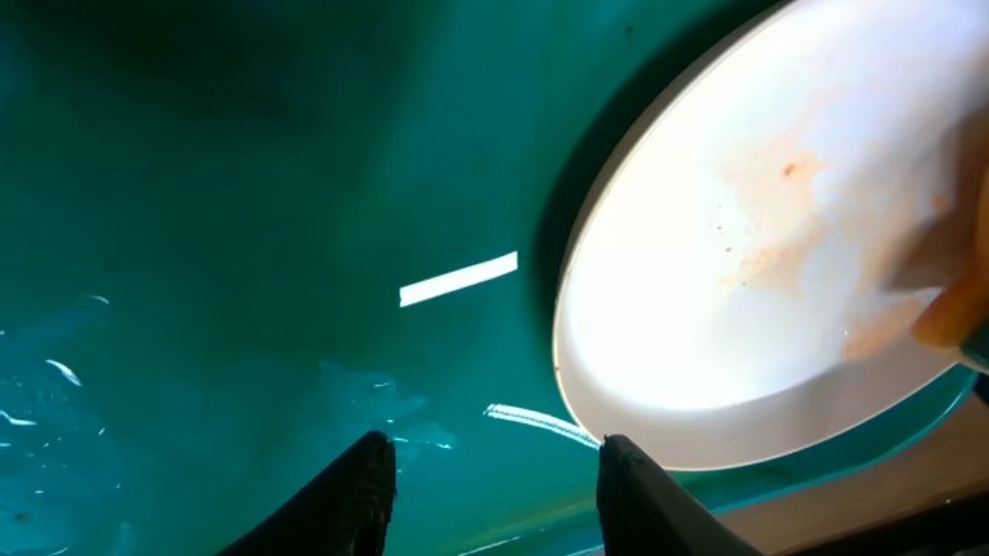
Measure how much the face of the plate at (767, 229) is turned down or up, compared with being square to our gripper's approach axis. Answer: 9 degrees down.
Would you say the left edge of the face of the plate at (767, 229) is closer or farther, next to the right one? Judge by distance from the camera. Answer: Closer.
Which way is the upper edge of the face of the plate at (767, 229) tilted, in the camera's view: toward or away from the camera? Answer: Toward the camera.
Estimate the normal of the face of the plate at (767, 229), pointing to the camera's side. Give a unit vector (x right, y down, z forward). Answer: (0.19, 0.57, -0.80)
